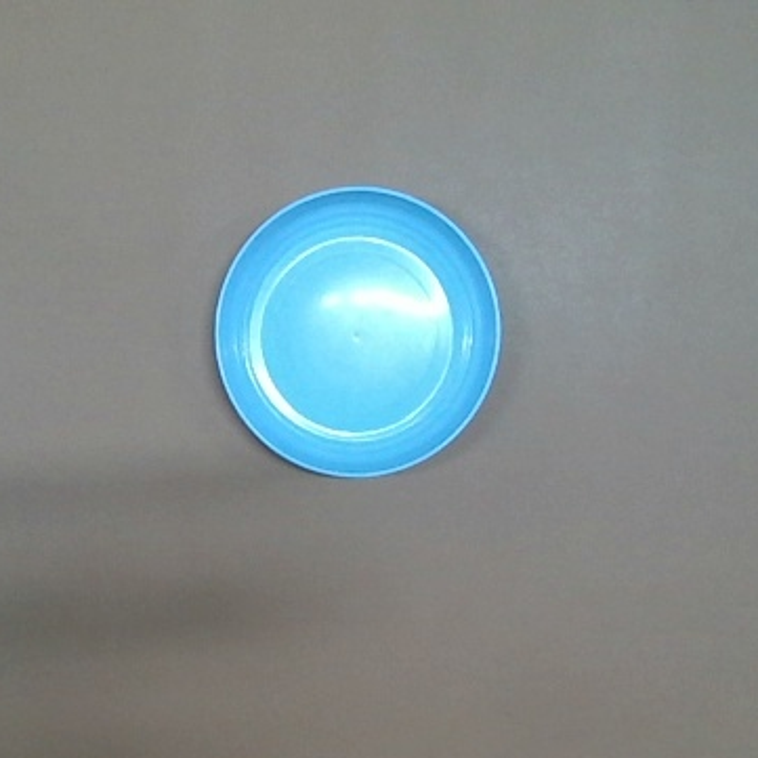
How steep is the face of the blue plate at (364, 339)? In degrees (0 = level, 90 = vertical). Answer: 1°
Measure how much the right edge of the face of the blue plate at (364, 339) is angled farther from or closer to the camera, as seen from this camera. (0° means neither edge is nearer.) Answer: farther from the camera by 2°
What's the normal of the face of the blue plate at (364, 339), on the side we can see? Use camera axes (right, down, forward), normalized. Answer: [0.06, 0.02, -1.00]
